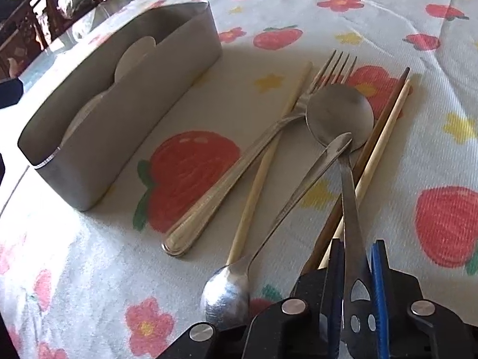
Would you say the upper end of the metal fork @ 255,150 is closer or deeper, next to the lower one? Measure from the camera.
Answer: Deeper.
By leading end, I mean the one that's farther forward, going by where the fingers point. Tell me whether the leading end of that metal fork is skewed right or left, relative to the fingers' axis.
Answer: Right.
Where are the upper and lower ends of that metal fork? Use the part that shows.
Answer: 353,53 and 168,255
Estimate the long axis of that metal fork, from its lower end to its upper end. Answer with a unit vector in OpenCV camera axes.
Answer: x=0.63, y=-0.71, z=0.29
